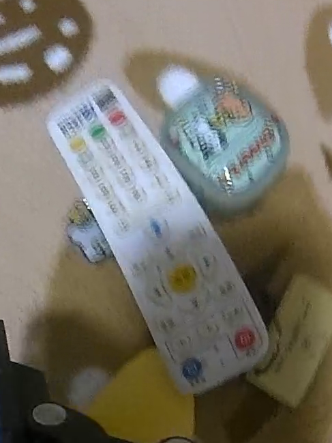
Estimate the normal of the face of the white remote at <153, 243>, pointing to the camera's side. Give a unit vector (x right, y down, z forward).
x=-0.19, y=-0.27, z=-0.94
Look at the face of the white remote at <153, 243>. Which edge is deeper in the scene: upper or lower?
The upper edge
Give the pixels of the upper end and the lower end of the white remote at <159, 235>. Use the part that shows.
<75, 97> and <227, 381>
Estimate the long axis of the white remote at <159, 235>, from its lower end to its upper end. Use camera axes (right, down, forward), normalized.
x=-0.48, y=-0.82, z=0.33
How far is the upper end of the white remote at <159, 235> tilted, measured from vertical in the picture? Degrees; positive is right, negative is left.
-28
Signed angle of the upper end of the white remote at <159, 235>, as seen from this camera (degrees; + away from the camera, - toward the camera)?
21
